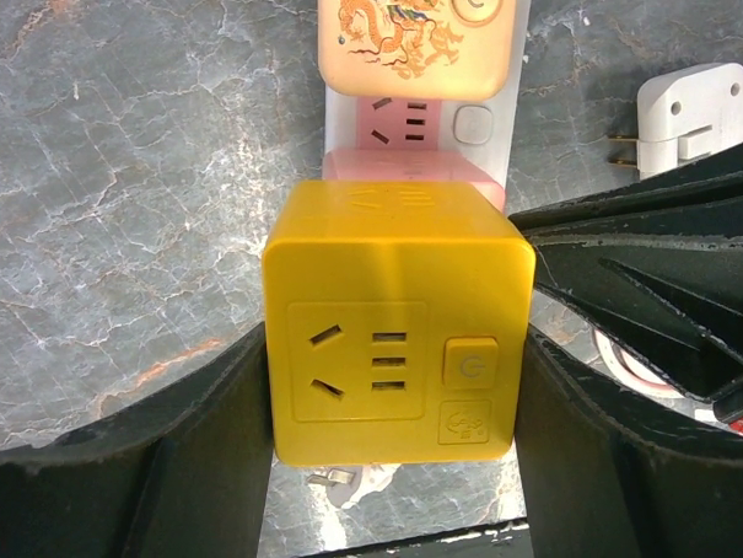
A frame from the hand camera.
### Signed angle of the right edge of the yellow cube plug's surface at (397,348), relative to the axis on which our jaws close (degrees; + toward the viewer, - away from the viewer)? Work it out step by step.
Normal (right, down, forward): x=0.02, y=0.37, z=-0.93
Line between the fingertips: x=1.00, y=-0.01, z=-0.06
Result: -4

